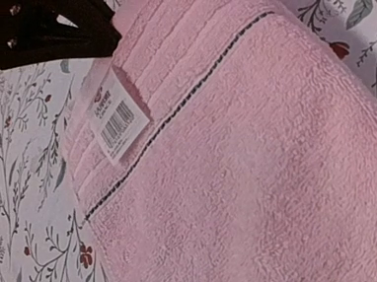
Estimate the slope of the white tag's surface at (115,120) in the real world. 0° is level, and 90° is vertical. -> 22 degrees
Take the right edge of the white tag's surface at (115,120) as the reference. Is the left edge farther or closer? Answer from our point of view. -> farther
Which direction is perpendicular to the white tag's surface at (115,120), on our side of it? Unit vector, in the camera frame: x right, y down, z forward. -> (-0.56, 0.05, -0.83)
